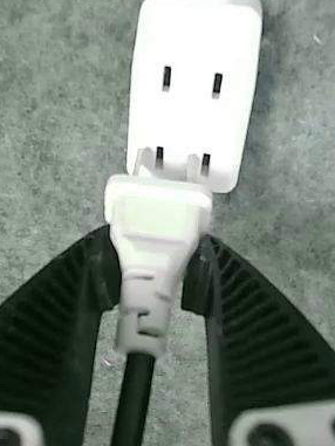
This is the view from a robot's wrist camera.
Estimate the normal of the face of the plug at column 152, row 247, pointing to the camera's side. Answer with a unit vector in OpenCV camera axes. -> [-0.02, -0.11, -0.99]
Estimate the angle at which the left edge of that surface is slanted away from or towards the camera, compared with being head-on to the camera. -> away from the camera by 3°
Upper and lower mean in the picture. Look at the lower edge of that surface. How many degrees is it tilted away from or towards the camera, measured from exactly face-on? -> towards the camera by 4°
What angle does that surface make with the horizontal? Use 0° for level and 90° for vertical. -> 44°
